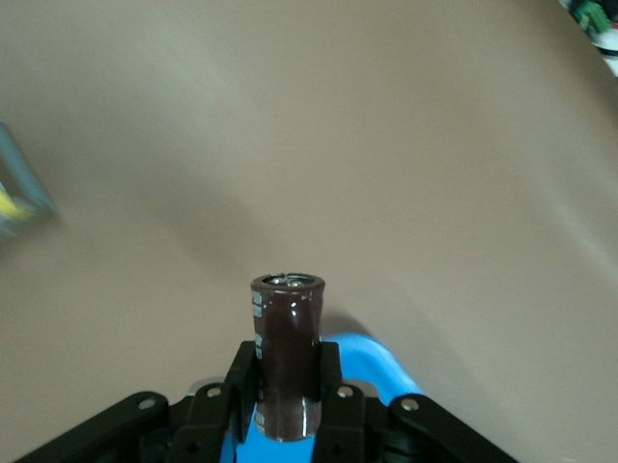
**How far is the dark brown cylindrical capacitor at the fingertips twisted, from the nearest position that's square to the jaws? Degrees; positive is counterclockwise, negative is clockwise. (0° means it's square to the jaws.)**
1

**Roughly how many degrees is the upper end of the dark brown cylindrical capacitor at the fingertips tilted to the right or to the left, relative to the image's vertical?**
3 degrees to the left

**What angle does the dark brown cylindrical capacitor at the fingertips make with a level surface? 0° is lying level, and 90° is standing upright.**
6 degrees

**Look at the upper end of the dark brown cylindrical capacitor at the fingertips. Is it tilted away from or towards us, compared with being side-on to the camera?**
towards us

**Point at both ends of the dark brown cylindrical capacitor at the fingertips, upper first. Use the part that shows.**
(283, 274) and (291, 440)

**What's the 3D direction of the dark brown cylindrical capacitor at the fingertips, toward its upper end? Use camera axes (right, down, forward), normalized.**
[-0.04, -0.99, -0.10]

